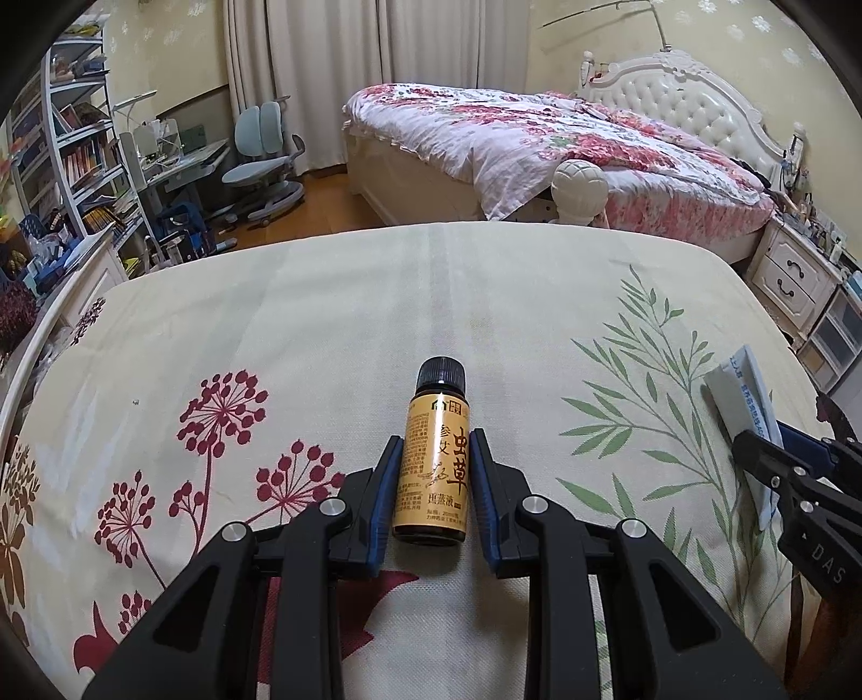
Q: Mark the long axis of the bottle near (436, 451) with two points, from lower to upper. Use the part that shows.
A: (429, 545) and (442, 356)
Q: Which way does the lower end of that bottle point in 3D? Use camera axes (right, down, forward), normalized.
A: x=-0.07, y=0.73, z=-0.68
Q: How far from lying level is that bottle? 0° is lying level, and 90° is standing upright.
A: 1 deg
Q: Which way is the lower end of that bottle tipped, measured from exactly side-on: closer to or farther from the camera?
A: Closer
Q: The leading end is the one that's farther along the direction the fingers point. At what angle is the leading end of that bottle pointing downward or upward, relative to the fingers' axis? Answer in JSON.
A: {"direction": "up", "degrees": 34}
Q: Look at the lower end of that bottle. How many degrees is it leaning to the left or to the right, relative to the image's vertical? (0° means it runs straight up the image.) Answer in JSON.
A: {"direction": "left", "degrees": 4}
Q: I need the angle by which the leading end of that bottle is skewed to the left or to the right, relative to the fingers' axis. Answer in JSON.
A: {"direction": "right", "degrees": 5}
